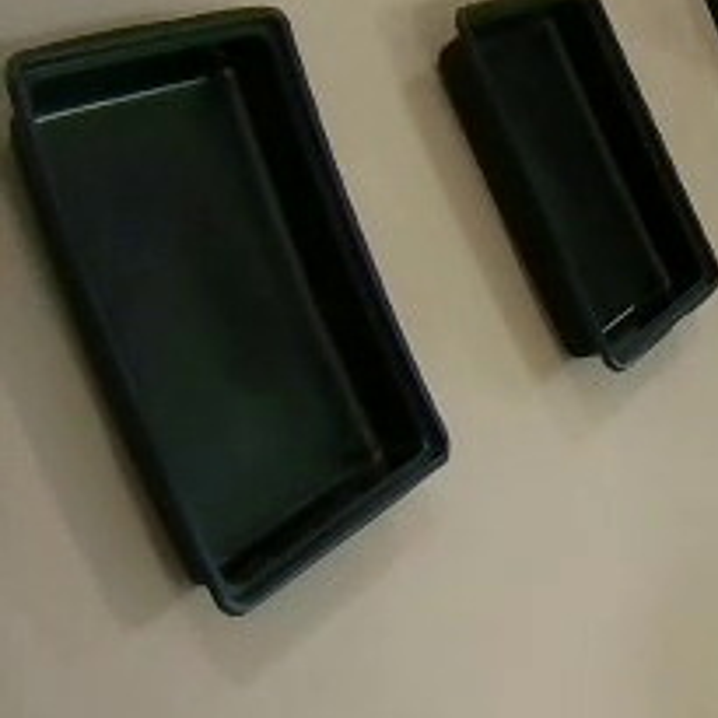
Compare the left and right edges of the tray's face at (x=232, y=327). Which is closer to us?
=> left
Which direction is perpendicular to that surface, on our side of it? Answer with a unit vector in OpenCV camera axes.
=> x=0.65, y=-0.28, z=-0.70
